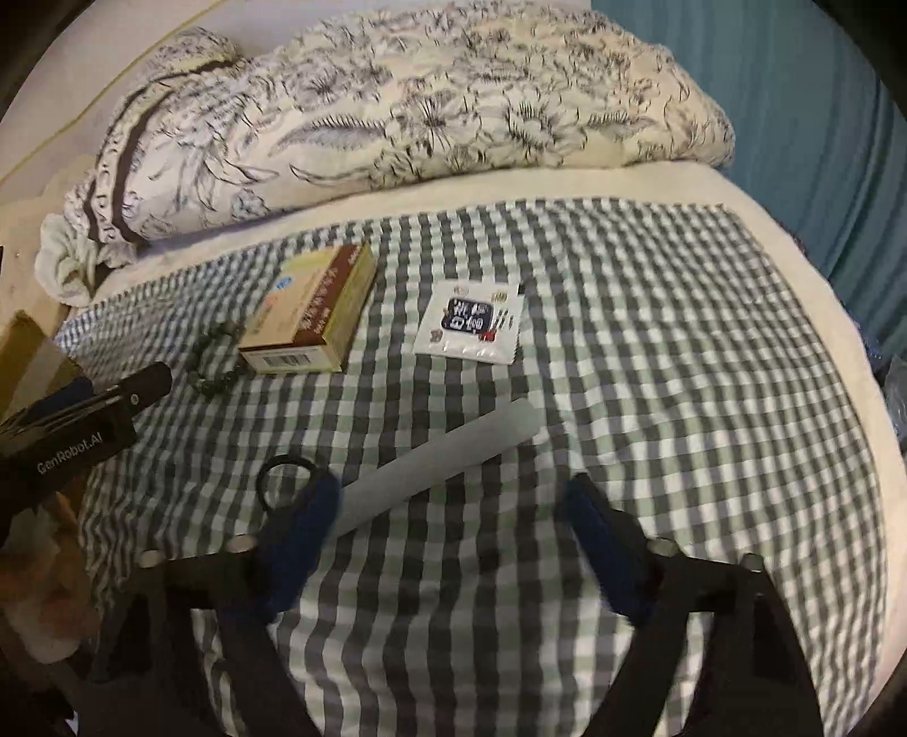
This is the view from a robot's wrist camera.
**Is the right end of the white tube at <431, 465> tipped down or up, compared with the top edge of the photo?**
up

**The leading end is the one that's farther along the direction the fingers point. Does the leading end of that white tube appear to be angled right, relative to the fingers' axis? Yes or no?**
yes

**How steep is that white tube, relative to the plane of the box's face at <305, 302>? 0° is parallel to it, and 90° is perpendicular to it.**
4 degrees

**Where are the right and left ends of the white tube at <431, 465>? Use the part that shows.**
<538, 405> and <323, 520>

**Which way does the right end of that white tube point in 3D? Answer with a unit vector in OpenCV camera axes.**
(0.87, -0.42, 0.26)

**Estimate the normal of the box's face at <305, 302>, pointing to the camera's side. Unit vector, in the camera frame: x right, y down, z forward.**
(-0.14, -0.59, -0.79)

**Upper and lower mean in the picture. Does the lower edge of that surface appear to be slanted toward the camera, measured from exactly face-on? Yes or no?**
yes

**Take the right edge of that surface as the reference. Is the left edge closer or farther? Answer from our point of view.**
farther

